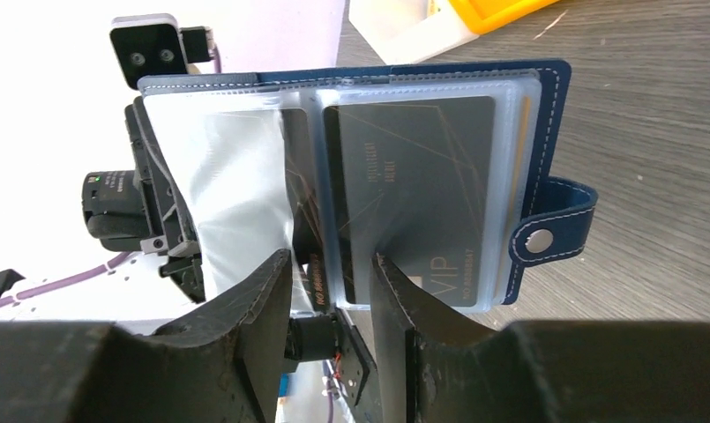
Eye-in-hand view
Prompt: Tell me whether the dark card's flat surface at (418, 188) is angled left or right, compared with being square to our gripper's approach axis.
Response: left

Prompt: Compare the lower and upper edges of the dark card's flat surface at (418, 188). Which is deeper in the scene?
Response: the lower edge

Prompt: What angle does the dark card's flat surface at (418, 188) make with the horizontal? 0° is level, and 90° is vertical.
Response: 62°

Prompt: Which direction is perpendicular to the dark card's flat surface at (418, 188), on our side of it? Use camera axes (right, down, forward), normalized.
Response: (-0.14, 0.42, -0.90)

